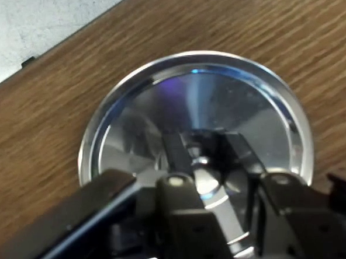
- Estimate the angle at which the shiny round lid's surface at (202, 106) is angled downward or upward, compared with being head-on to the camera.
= Down by 12°.
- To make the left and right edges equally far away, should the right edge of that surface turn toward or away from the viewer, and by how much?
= Turn it toward the viewer by 7°.
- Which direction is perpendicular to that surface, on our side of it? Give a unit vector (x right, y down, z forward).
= x=0.05, y=0.26, z=-0.96
